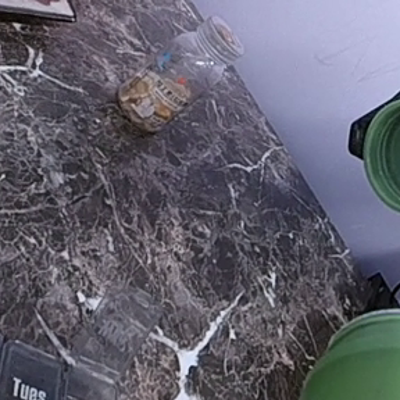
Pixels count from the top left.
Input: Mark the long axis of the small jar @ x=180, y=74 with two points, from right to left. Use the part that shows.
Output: x=233, y=32 and x=130, y=119
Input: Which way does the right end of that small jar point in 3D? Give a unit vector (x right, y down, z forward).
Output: (0.73, -0.58, -0.35)
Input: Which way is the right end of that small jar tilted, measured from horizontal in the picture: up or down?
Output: Up.
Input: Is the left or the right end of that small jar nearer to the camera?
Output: The right end.
